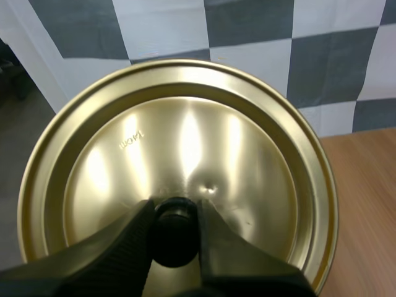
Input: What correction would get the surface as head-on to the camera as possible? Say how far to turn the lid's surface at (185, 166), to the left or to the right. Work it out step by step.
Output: Normal (right, down, forward): (-0.01, -0.04, -1.00)
Result: Turn it to the right by 3 degrees.
